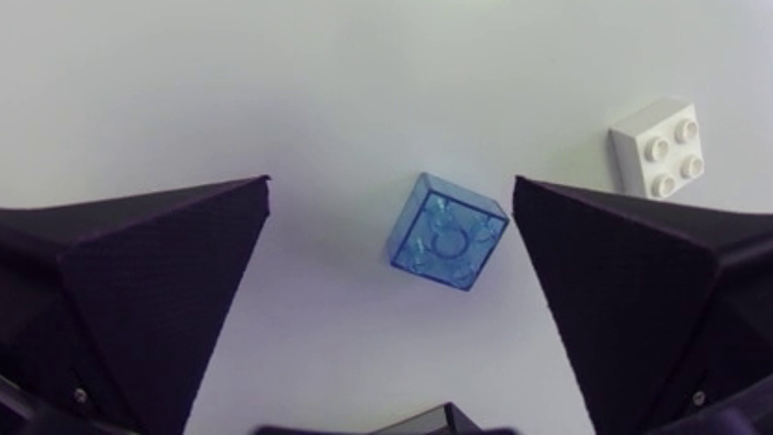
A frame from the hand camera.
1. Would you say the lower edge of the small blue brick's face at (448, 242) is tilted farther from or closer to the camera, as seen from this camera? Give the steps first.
Normal (right, down, forward): [0.03, 0.29, -0.96]
Result: Farther
